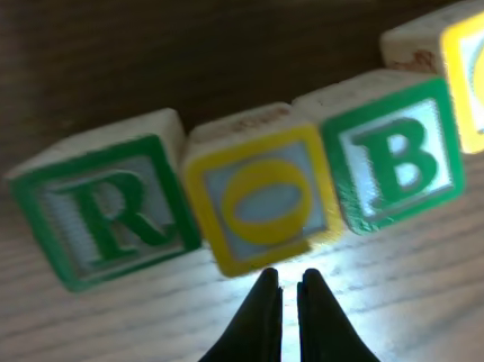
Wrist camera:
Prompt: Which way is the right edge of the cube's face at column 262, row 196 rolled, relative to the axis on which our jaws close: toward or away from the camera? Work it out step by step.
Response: Normal (right, down, forward): x=0.05, y=0.31, z=-0.95
Line between the fingertips: x=0.99, y=0.01, z=-0.12
Result: Away from the camera

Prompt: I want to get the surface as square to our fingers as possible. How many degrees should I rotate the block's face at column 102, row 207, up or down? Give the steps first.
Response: Normal (right, down, forward): x=0.07, y=0.34, z=-0.94
Fingers: x=0.11, y=-0.49, z=0.86
Result: Turn it 9° down

